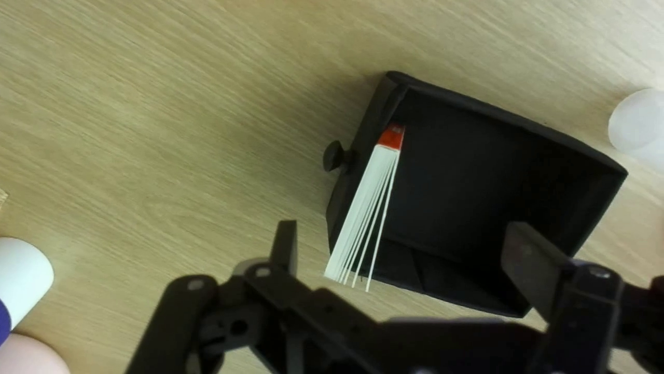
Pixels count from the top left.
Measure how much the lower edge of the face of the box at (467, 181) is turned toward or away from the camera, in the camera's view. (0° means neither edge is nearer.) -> 24° away
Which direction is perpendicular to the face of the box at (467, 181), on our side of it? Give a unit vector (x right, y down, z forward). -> x=0.01, y=0.39, z=-0.92
